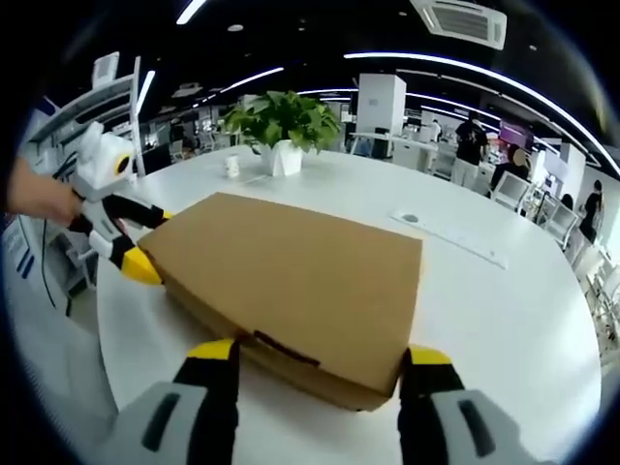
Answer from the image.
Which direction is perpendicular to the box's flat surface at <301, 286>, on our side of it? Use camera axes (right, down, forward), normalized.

(-0.03, -0.84, -0.55)

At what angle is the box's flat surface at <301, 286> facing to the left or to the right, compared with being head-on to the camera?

5 deg left

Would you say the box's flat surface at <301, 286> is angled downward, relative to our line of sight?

no

